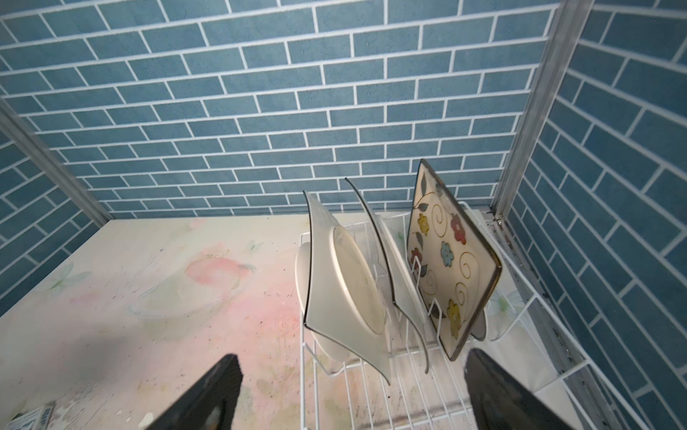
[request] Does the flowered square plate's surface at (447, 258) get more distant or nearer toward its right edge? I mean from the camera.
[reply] Nearer.
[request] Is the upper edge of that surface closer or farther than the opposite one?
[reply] Closer.
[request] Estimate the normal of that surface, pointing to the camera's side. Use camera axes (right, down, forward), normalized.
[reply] [-0.99, 0.13, -0.04]
